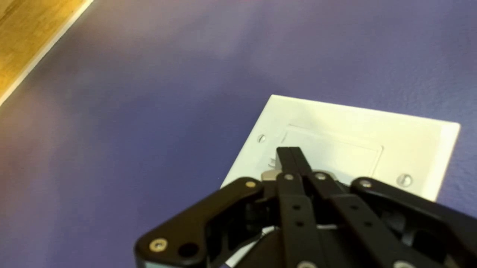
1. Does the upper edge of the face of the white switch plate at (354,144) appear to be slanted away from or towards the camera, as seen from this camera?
away from the camera
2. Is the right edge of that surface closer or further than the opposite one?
closer
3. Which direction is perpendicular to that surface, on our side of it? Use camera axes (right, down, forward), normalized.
x=-0.53, y=-0.48, z=-0.69
